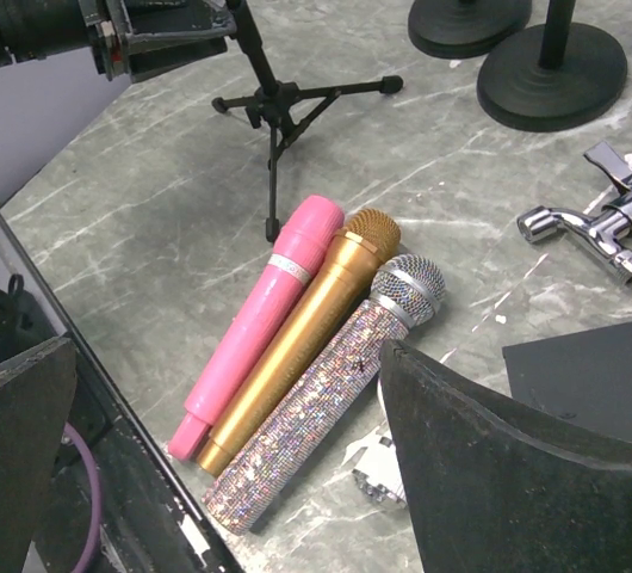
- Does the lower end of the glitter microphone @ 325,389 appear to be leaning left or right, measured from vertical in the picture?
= Left
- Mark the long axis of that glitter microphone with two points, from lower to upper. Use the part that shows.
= 218,521 and 429,261
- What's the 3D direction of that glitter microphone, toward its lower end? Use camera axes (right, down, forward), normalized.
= x=-0.63, y=0.77, z=-0.15
